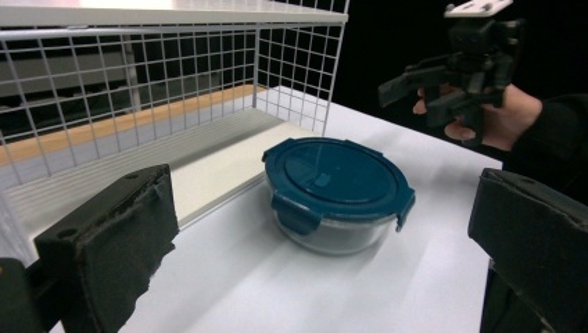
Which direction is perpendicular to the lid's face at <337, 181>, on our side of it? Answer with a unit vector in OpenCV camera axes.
[0.15, -0.83, -0.54]
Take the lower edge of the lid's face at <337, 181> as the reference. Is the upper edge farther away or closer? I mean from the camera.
Farther away
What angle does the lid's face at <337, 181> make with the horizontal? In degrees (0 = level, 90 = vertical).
1°
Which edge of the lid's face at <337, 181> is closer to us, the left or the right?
Left
